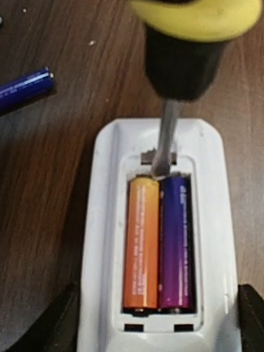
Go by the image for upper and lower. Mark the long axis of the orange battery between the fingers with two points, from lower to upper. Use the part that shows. [138, 310] and [145, 177]
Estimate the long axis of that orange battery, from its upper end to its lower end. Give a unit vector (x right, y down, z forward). (-0.07, 0.87, -0.48)
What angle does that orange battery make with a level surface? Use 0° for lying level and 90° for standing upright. 21°
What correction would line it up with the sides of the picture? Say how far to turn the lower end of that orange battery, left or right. turn it right by 3°
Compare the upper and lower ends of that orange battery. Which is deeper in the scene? the upper end
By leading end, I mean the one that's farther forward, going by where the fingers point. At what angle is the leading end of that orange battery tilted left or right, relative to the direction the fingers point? right by 1°
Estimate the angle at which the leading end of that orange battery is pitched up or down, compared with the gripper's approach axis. up by 30°
